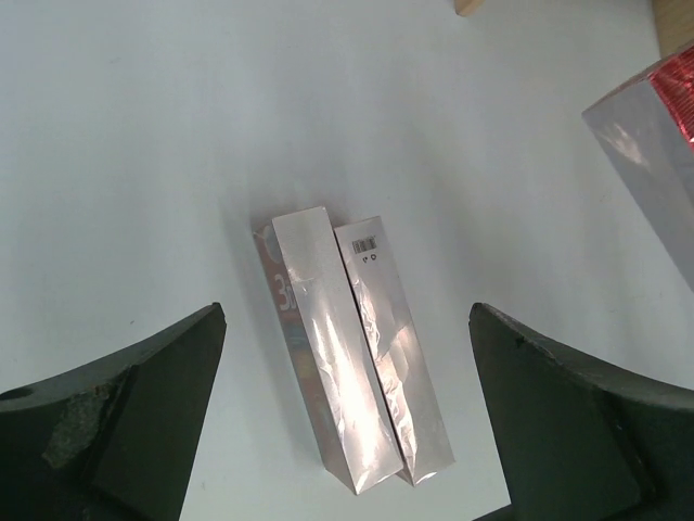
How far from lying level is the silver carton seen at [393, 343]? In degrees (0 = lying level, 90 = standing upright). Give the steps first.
Ends: lower [435, 479]; upper [356, 222]
Axis, upper to lower (right, down, forward): x=0.30, y=0.96, z=0.01
Up: x=0.42, y=-0.11, z=-0.90
Result: 1°

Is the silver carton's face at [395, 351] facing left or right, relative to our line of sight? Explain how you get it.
Normal (right, down, forward): x=0.43, y=-0.13, z=-0.89
Result: right

